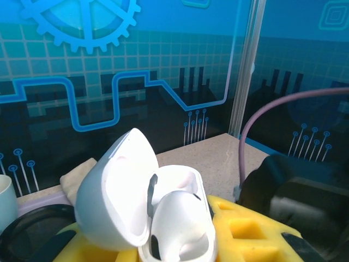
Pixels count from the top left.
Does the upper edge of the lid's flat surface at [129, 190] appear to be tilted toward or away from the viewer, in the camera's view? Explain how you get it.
Normal (right, down, forward): [0.87, -0.47, -0.12]
Result: away from the viewer
